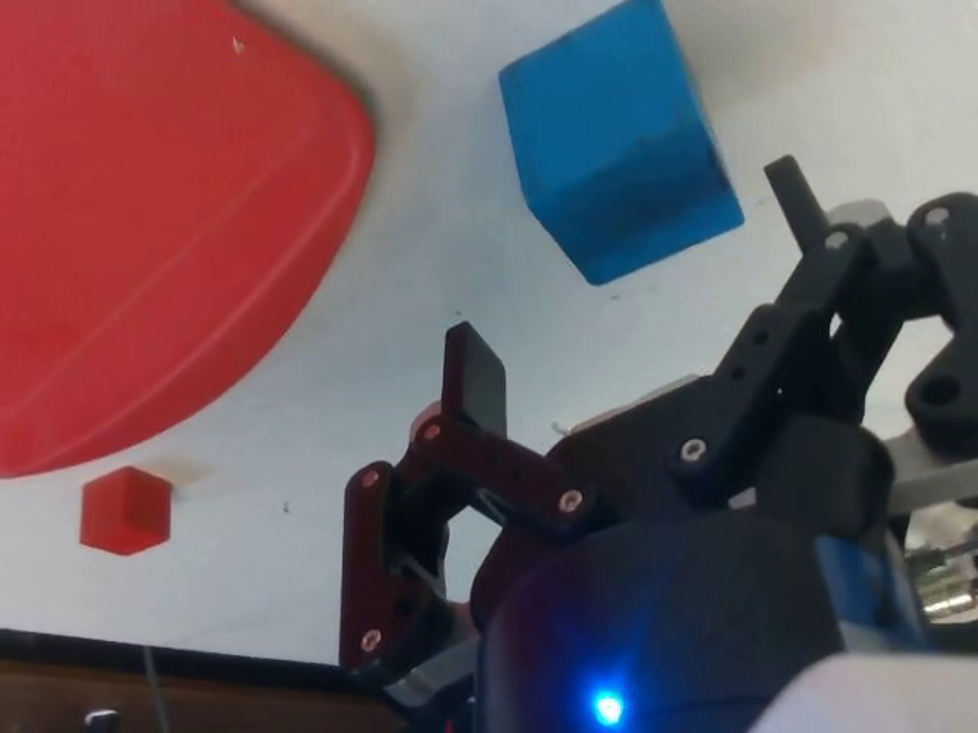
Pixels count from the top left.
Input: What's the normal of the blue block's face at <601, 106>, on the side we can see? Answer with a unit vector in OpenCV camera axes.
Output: [-0.46, -0.36, -0.81]
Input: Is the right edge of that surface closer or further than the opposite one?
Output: closer
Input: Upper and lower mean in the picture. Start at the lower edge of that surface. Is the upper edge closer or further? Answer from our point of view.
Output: further
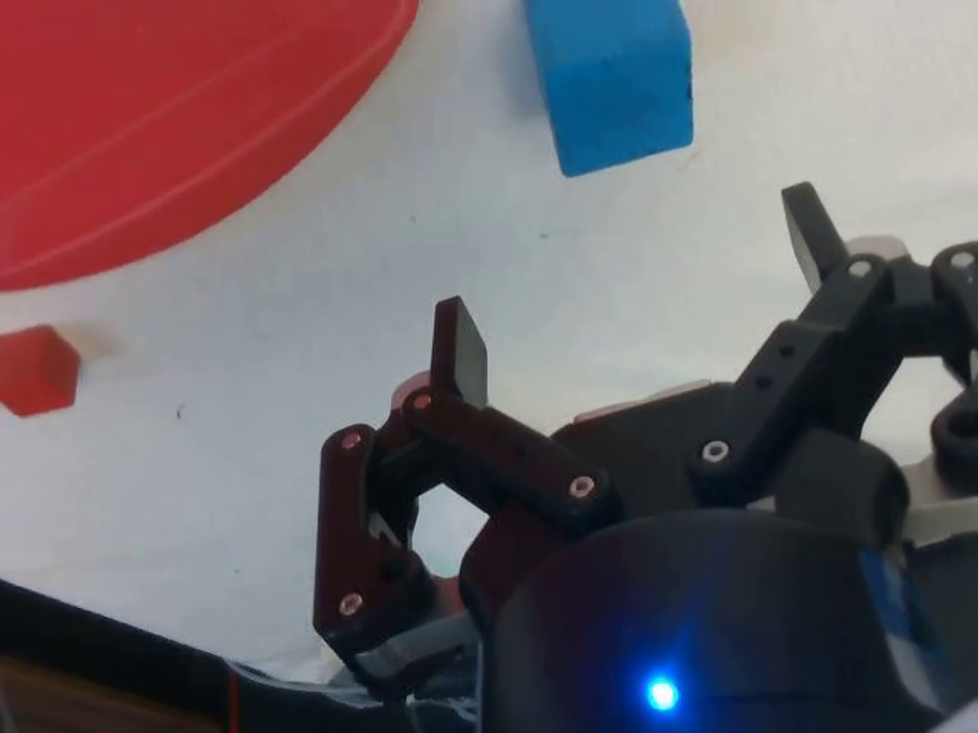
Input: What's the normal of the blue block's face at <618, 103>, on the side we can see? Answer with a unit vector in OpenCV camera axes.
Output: [0.13, 0.79, -0.59]
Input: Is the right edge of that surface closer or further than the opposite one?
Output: further
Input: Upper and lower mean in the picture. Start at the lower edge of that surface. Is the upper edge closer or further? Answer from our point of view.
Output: closer
